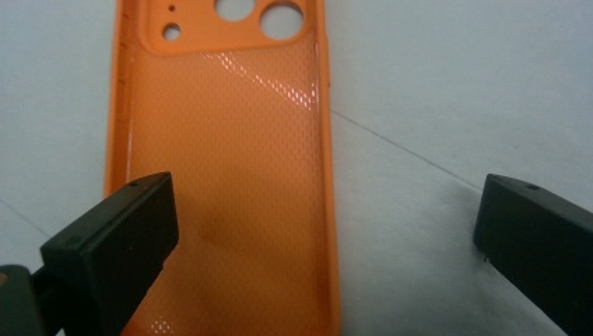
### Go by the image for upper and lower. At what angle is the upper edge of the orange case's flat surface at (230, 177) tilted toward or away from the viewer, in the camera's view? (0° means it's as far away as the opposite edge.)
8 deg away from the viewer

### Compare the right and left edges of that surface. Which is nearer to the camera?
the right edge

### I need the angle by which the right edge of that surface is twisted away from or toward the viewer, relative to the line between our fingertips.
6 deg toward the viewer

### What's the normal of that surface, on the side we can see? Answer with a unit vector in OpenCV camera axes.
(-0.09, -0.16, -0.98)

